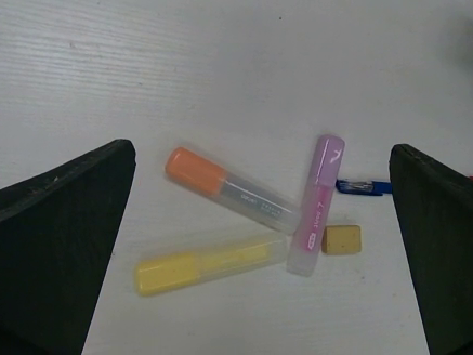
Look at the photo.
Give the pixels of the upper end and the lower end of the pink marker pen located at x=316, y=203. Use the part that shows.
x=333, y=135 and x=299, y=274
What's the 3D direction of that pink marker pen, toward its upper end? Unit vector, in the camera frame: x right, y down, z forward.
[0.28, -0.96, 0.09]
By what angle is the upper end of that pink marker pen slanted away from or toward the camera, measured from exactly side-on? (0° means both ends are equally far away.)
5 degrees away.
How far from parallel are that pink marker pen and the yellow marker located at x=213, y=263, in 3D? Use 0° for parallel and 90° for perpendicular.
65 degrees.
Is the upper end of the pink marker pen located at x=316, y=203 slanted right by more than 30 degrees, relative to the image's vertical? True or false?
False.
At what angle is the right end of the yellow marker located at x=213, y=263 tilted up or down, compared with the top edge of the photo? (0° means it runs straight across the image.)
13 degrees up.
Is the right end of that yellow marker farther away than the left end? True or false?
True.
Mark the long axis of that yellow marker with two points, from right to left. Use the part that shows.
x=286, y=245 and x=135, y=281
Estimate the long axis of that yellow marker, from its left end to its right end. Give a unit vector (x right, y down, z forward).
[0.93, -0.13, 0.34]
